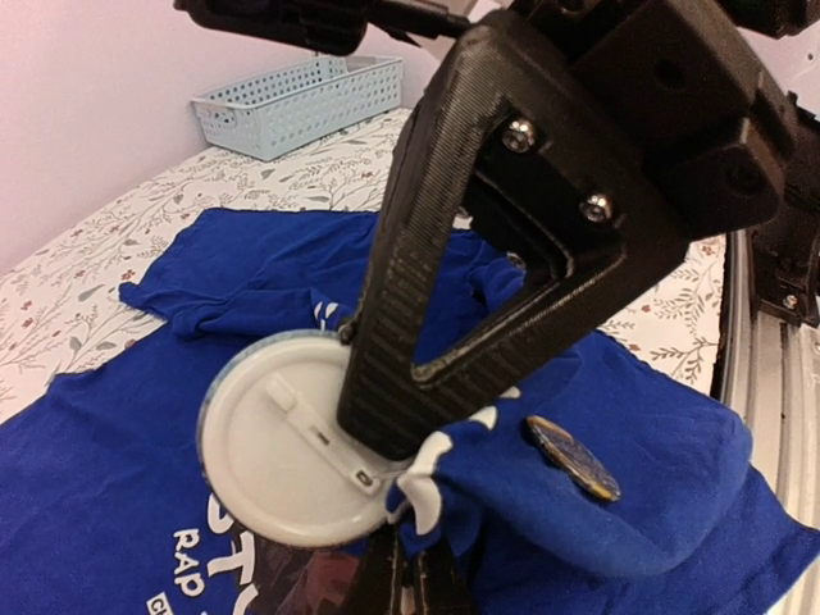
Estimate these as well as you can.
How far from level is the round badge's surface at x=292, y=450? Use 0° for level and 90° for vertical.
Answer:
47 degrees.
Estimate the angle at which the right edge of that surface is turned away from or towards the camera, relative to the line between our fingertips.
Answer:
16 degrees away.
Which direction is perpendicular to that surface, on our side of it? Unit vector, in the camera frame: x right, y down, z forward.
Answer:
x=0.27, y=-0.08, z=-0.96
